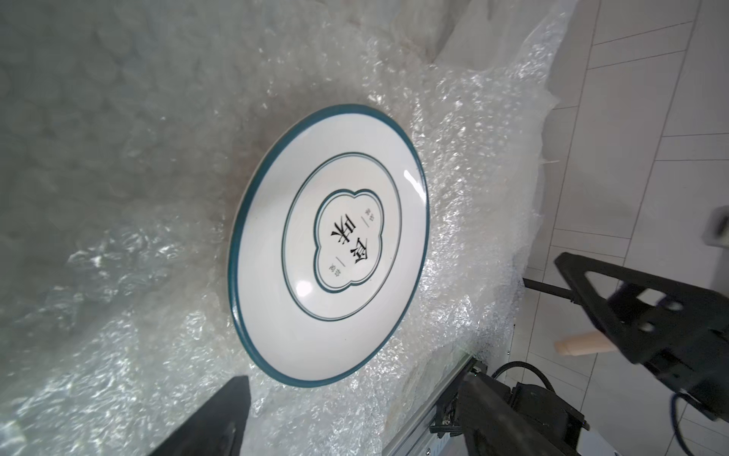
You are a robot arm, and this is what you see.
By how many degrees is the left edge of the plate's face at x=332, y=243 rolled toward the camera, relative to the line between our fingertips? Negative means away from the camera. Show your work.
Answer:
Normal (right, down, forward): (0.70, 0.20, -0.69)
Line between the fingertips: (1.00, 0.00, 0.02)
Result: 43
